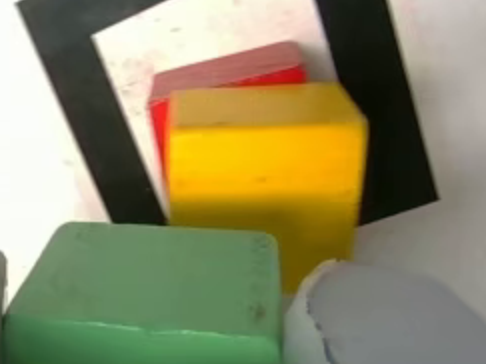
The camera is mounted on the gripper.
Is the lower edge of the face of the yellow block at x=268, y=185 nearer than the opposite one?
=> No.
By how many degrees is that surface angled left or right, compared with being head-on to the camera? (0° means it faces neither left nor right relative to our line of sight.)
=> Right by 2°.
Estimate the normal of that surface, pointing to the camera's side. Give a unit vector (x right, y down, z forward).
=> [0.00, 0.24, -0.97]
